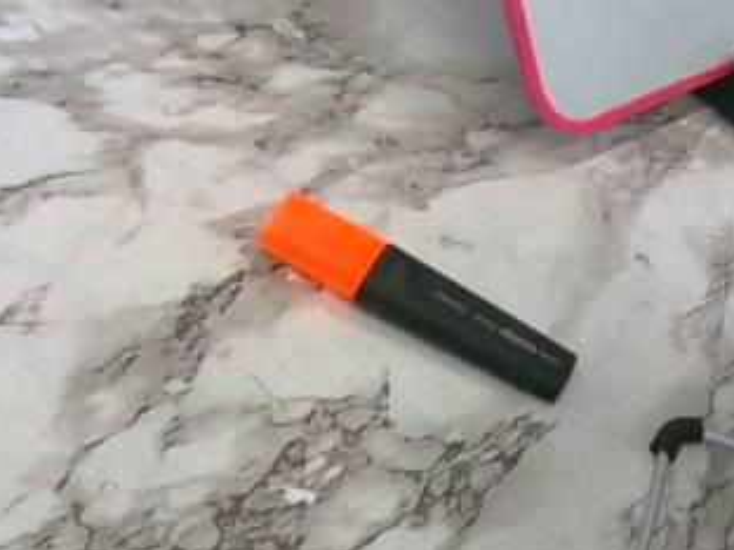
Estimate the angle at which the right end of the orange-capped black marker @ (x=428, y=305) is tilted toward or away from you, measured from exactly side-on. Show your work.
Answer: Ends: right (x=566, y=381); left (x=268, y=217)
Axis, left to right (right, down, forward): [0.87, 0.48, -0.12]
Result: 4 degrees toward
